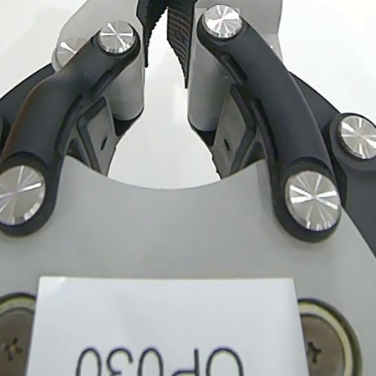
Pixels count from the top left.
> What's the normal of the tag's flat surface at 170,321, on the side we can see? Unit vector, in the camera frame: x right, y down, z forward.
[0.03, -0.39, -0.92]
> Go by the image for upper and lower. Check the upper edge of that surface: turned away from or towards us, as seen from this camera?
away from us
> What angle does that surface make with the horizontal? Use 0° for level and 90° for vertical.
25 deg
